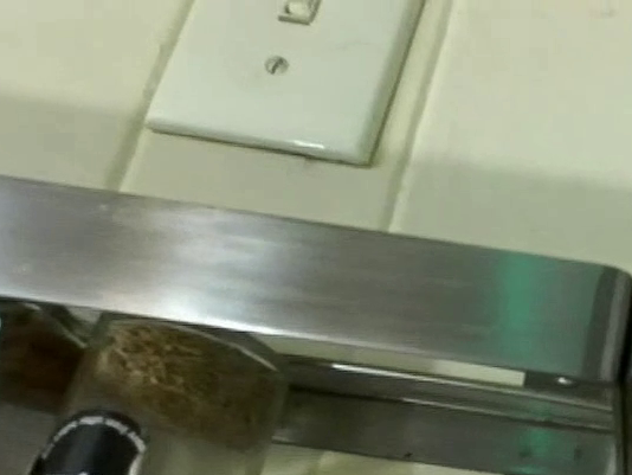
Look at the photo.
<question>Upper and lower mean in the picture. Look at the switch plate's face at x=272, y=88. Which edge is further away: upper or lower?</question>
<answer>upper</answer>
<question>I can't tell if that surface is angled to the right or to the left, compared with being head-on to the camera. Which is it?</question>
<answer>left</answer>
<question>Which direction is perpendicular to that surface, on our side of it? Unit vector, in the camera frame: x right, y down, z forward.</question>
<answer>x=-0.32, y=-0.48, z=-0.82</answer>
